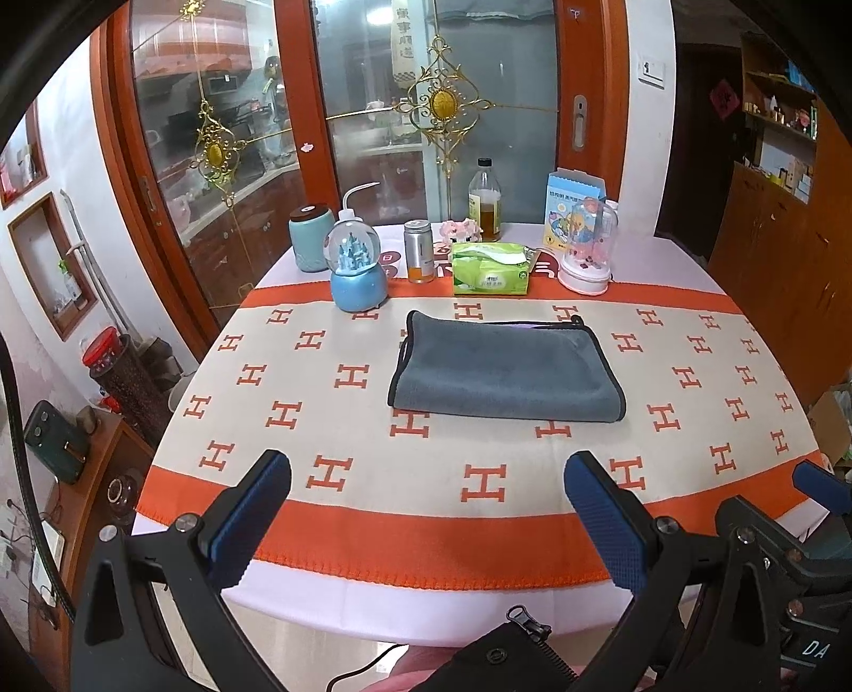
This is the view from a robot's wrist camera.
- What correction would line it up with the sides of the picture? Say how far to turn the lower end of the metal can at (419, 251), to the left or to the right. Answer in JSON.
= {"turn": "left", "degrees": 5}
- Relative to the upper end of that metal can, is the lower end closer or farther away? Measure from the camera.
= farther away
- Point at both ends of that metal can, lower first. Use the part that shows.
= (422, 283) and (416, 219)
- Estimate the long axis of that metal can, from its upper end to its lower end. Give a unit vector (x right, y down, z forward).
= (0.07, 0.81, 0.58)
